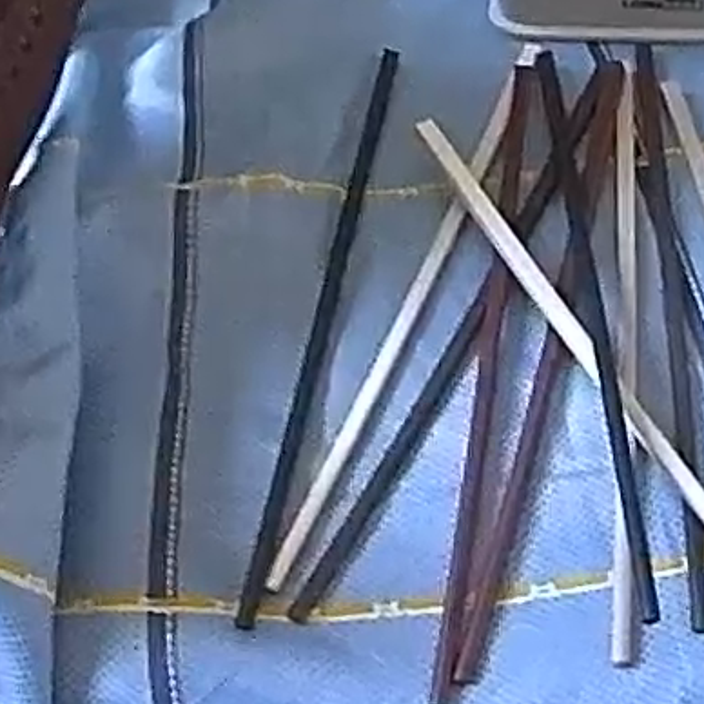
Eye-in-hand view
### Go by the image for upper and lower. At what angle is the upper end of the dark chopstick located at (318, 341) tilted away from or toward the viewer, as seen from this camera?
Away by 37°.

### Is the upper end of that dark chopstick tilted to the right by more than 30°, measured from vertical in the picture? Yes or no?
No.

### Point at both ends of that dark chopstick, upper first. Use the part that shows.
(391, 48) and (244, 630)

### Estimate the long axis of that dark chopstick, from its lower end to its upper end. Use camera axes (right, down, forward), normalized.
x=0.18, y=-0.81, z=0.55

